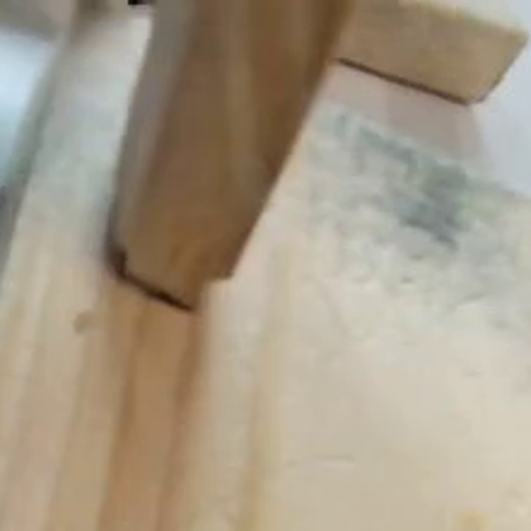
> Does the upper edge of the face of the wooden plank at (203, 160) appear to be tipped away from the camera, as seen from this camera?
no
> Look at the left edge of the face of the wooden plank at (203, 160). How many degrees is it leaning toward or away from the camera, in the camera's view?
1 degree toward
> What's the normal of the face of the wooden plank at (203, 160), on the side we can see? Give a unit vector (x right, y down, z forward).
[0.07, 0.53, -0.84]
